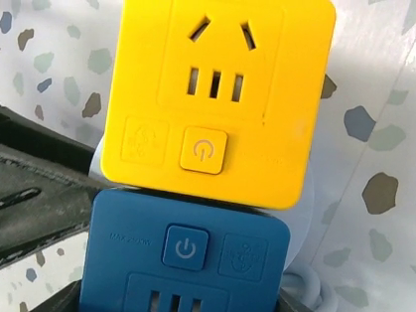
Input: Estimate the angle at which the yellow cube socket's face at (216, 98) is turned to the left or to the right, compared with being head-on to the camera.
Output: right by 1°
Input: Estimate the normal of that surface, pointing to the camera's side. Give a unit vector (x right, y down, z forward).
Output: [-0.01, -0.06, -1.00]
